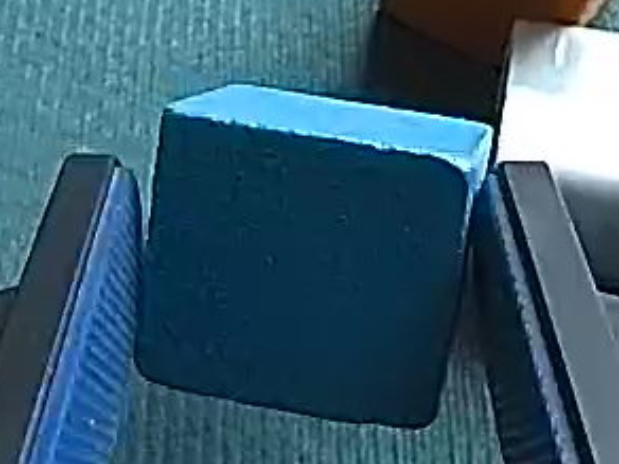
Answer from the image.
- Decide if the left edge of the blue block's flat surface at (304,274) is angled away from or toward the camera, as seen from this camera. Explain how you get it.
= Normal (right, down, forward): (-0.16, 0.33, -0.93)
Result: away
